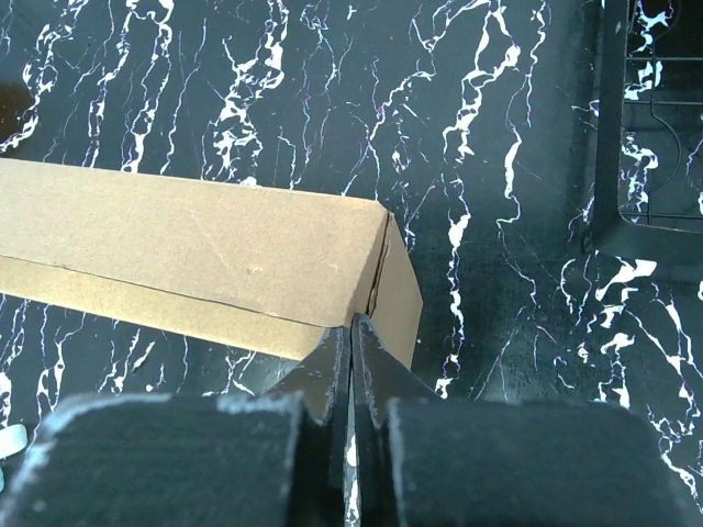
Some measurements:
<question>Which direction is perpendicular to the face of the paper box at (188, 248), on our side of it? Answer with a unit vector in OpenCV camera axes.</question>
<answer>x=-0.15, y=-0.57, z=-0.81</answer>
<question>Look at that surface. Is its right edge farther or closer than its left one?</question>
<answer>Closer.</answer>
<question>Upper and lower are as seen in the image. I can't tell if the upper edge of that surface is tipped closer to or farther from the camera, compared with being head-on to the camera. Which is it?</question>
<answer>Farther from the camera.</answer>
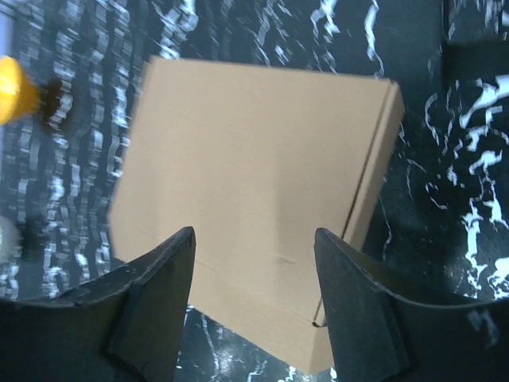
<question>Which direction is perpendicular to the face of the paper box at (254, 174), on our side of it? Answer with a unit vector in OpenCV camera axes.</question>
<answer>x=-0.50, y=-0.07, z=-0.86</answer>
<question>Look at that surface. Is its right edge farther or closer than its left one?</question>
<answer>Closer.</answer>
